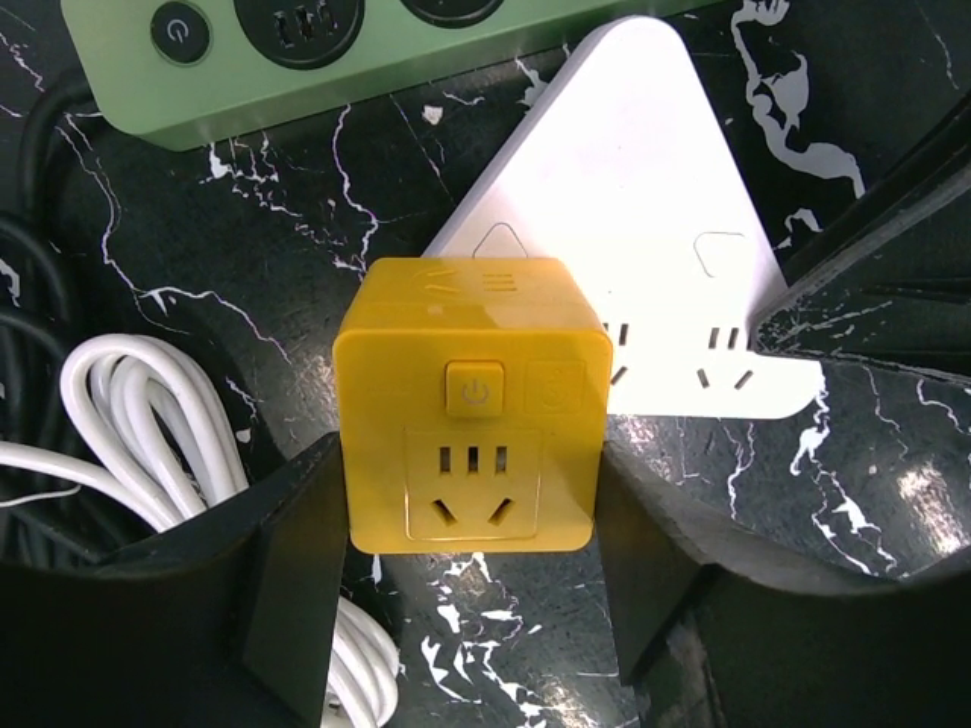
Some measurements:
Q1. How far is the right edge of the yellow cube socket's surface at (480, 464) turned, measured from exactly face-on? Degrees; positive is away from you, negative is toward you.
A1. 1

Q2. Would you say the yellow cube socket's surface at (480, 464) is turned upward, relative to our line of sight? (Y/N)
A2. N

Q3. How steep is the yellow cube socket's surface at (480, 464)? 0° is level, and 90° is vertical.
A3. 12 degrees.

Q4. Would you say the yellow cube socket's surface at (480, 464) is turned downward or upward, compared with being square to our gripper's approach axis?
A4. Up.

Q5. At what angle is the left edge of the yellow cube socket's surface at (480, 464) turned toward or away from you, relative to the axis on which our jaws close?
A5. 1 degree toward.

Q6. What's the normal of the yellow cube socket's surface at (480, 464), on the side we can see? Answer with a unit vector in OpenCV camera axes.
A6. (0.02, 0.41, -0.91)

